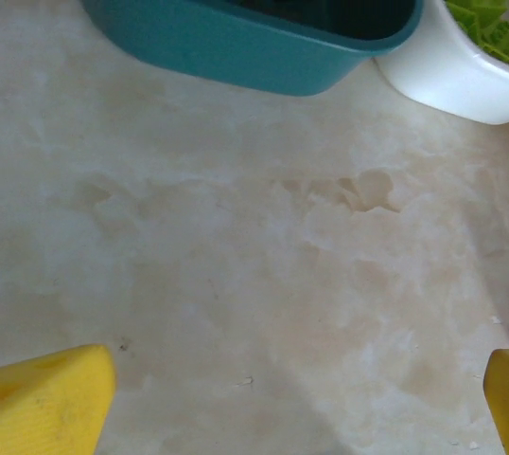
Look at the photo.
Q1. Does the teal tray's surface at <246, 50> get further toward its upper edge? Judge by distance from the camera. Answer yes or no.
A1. no

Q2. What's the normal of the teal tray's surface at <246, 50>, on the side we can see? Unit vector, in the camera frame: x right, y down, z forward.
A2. (-0.04, 1.00, -0.02)

